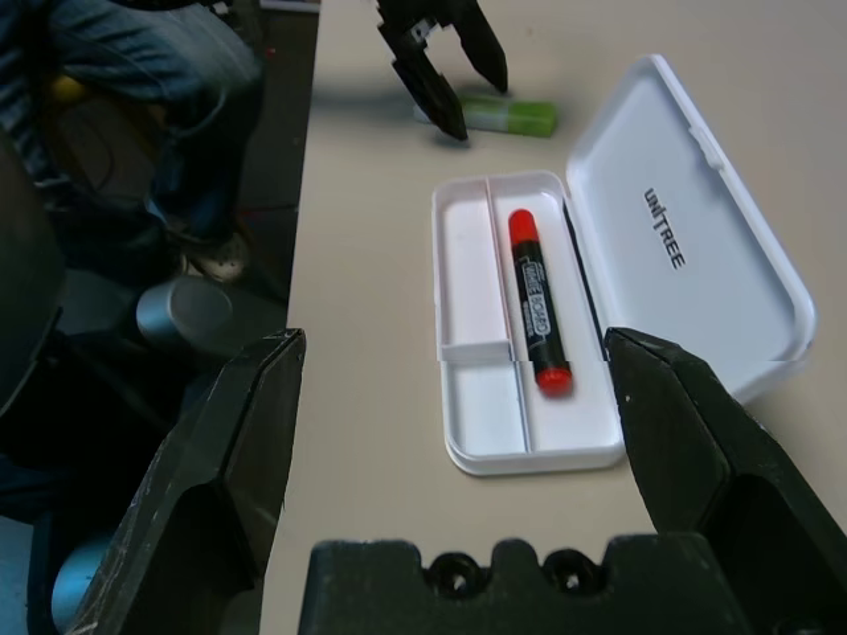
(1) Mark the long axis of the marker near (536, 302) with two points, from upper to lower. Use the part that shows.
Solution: (517, 209) and (555, 396)
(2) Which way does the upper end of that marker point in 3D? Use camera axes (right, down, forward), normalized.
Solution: x=-0.03, y=-0.79, z=0.61
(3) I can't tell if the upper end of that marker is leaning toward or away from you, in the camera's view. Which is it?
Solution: away from me
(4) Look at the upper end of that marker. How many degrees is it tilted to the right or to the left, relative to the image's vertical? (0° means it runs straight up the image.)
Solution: 12° to the left
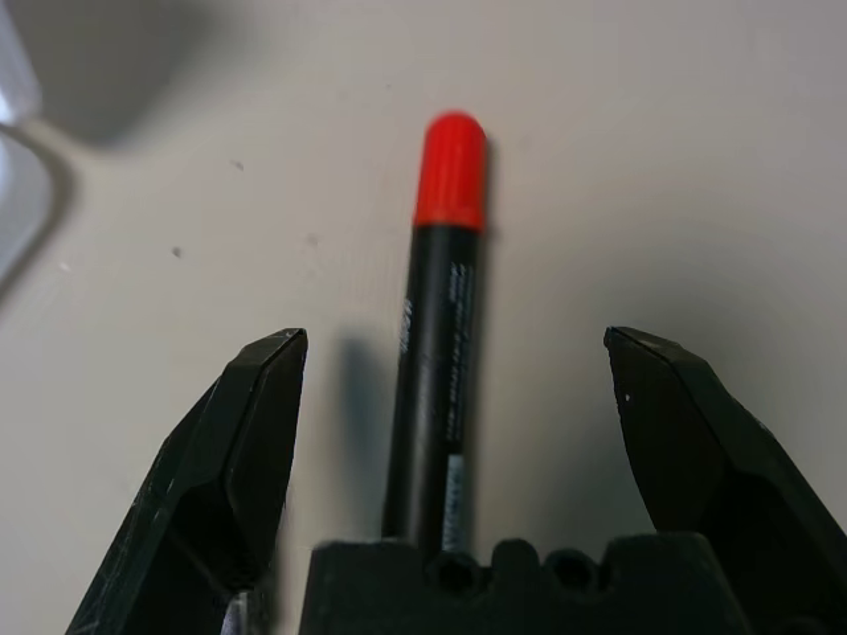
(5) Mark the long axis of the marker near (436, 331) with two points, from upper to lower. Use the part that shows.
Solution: (459, 112) and (413, 553)
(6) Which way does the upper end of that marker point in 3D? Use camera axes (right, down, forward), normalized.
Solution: x=0.11, y=-0.98, z=0.16
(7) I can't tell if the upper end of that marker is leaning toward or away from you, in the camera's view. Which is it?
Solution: away from me
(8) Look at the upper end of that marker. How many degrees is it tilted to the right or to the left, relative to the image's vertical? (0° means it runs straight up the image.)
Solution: 6° to the right
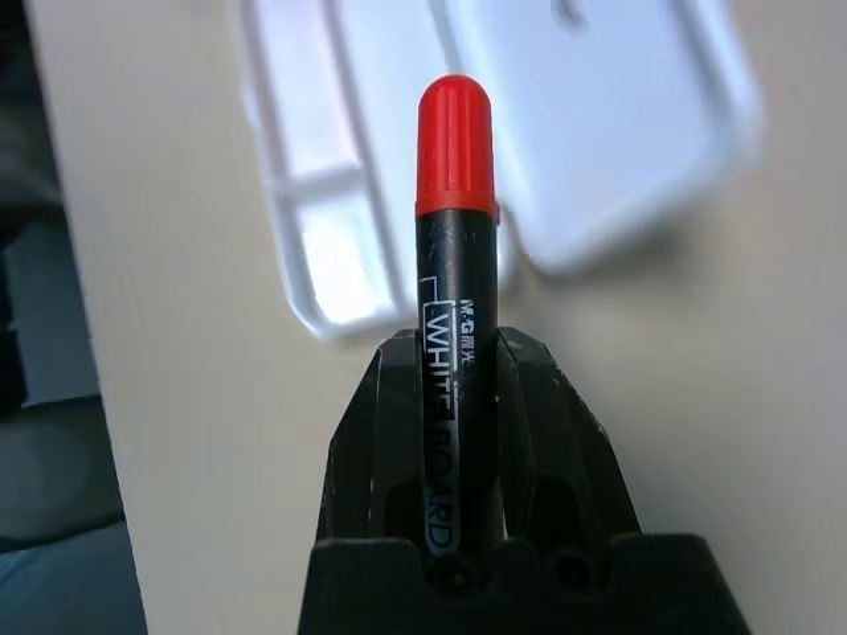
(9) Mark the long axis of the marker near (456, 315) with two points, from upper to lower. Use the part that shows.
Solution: (448, 76) and (464, 555)
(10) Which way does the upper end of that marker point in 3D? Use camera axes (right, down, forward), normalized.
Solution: x=-0.03, y=-0.99, z=0.10
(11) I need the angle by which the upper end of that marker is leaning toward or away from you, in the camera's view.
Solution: 7° away from me
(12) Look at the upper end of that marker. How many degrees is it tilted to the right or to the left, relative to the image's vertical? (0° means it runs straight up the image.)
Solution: 2° to the left
